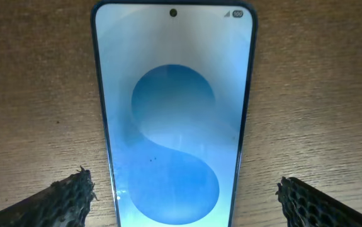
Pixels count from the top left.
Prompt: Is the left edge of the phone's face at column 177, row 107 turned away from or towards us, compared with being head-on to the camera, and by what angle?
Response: 4 degrees away

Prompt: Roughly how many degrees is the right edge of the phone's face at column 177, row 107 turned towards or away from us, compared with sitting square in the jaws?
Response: 0 degrees

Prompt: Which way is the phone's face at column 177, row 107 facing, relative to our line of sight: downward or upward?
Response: down

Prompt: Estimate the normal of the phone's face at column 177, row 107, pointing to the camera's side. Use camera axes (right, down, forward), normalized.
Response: x=-0.04, y=0.33, z=-0.94

